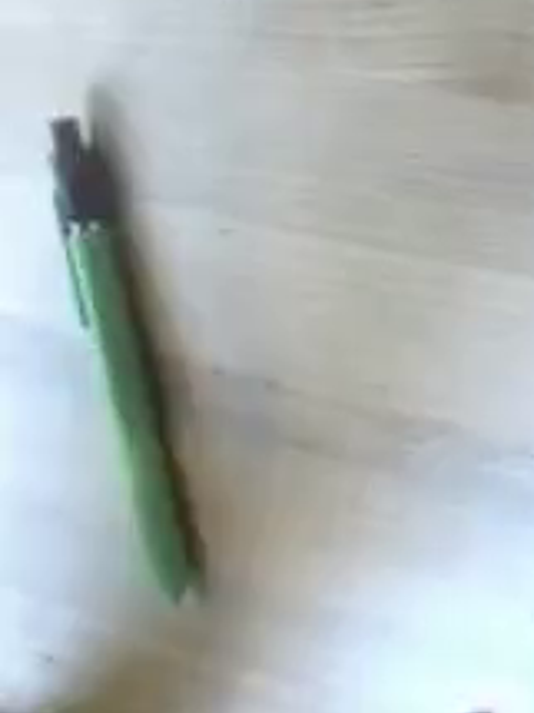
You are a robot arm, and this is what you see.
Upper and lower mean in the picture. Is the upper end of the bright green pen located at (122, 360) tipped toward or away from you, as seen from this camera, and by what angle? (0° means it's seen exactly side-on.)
toward by 3 degrees
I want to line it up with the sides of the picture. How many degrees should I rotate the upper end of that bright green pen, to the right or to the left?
turn it right by 13 degrees
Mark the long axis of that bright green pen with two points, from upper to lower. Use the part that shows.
(65, 119) and (179, 602)
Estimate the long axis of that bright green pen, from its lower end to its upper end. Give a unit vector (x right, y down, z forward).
[-0.24, -0.97, -0.07]
